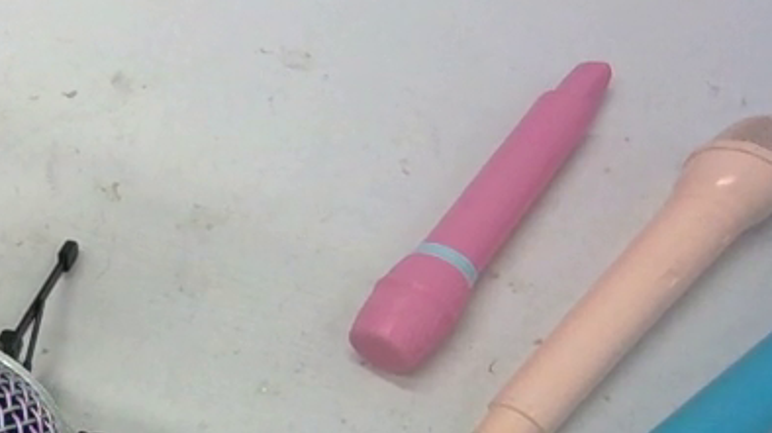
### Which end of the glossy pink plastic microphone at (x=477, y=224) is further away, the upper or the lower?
The upper end

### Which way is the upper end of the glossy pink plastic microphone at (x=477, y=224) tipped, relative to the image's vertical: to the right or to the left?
To the right

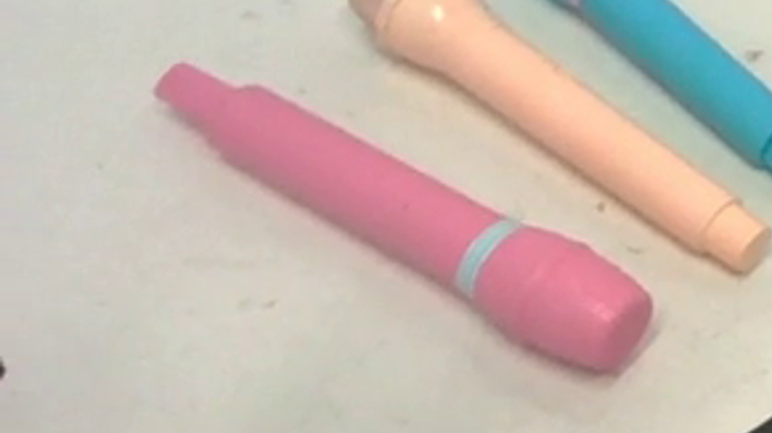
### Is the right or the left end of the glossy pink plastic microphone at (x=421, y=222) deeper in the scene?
The left end

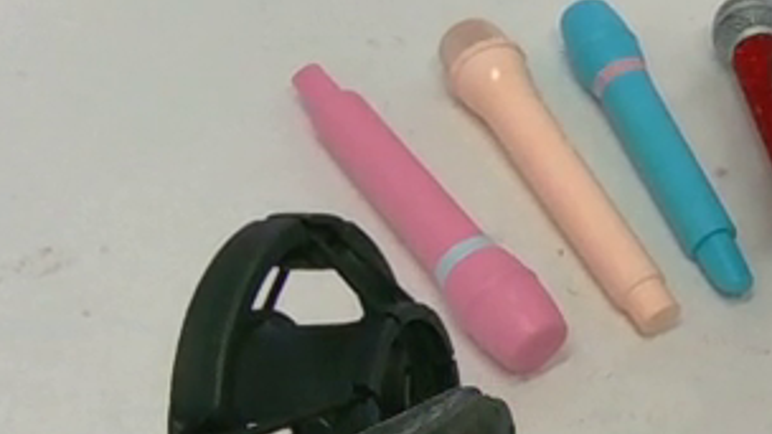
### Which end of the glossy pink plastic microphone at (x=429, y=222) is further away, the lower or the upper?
The upper end

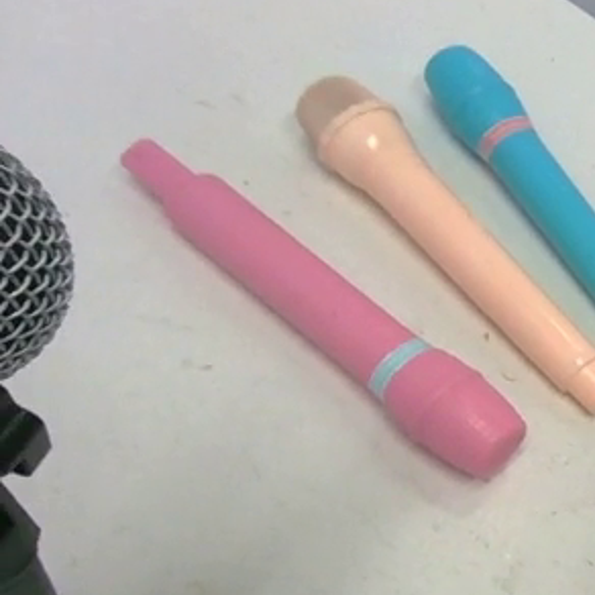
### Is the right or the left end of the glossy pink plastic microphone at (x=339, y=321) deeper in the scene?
The left end

